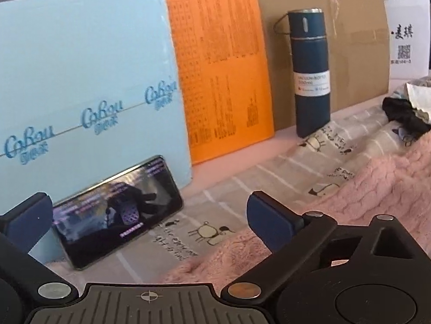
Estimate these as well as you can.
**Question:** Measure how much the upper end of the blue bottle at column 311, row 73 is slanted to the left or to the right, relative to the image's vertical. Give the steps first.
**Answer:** Ends: upper column 306, row 8; lower column 312, row 137
Result: 3 deg to the left.

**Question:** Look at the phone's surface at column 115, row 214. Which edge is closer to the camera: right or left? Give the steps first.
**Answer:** Normal (right, down, forward): (0.66, -0.21, -0.72)
Result: The left edge.

